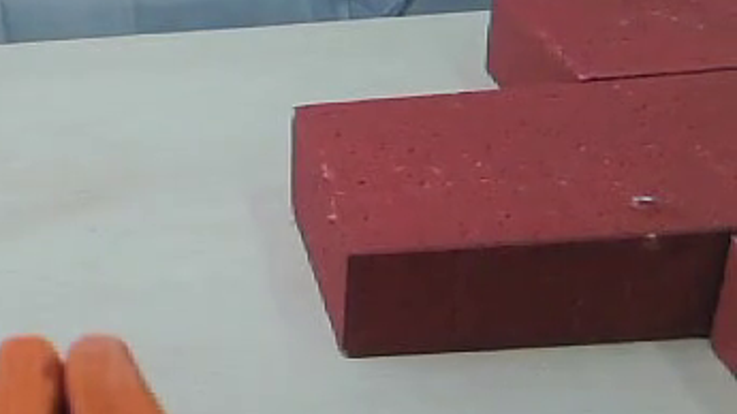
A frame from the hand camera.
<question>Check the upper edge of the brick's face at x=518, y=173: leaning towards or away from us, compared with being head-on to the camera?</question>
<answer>Away</answer>
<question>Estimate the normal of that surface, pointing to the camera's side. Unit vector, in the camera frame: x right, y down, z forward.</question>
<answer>(0.05, -0.84, -0.54)</answer>
